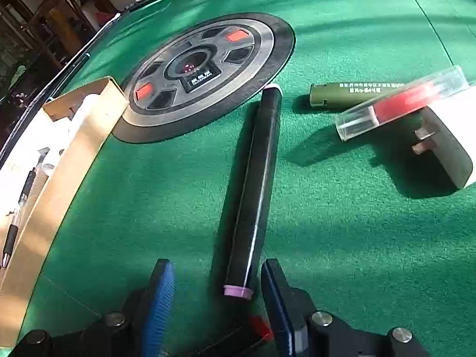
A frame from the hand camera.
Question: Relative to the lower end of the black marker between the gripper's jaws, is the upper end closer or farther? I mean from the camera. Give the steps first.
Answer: Ends: upper [273, 83]; lower [235, 299]
Axis, lower to upper (right, down, forward): (0.18, -0.85, 0.50)
Result: Farther.

